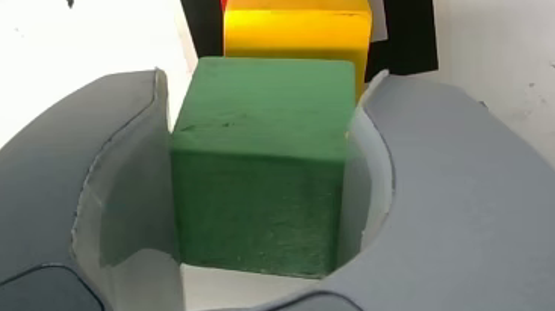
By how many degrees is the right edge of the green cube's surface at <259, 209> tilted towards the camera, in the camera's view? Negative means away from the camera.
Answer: 6
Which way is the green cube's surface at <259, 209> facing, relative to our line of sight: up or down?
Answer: down
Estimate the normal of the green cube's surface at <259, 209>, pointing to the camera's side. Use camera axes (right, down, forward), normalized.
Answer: x=-0.05, y=0.45, z=-0.89
